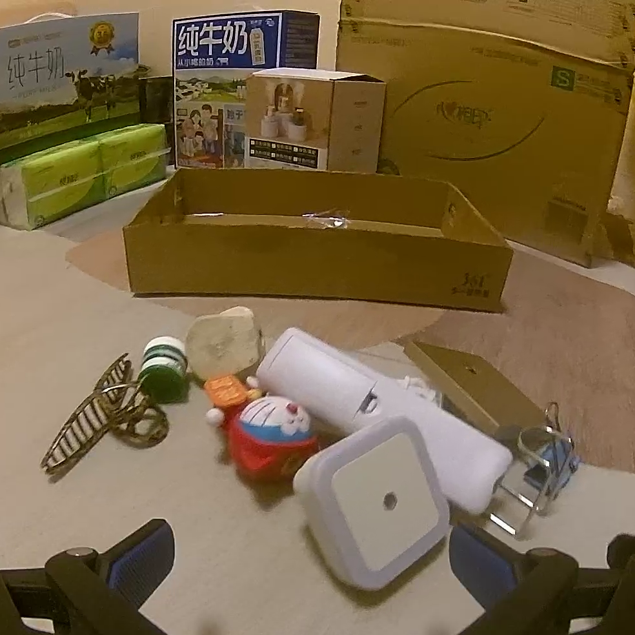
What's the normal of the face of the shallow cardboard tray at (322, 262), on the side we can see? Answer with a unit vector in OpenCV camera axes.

x=0.03, y=0.54, z=-0.84

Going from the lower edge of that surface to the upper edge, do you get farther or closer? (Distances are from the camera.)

Closer.

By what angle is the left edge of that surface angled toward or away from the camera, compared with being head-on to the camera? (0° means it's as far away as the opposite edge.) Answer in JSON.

{"direction": "toward", "degrees": 2}

